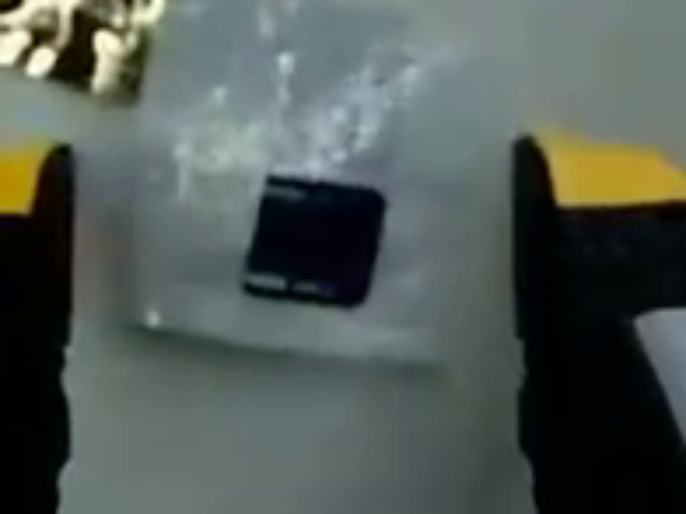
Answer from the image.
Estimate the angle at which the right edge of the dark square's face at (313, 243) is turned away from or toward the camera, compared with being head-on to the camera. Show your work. Normal (right, down, forward): (0.08, 0.07, -0.99)
Result: 2 degrees away
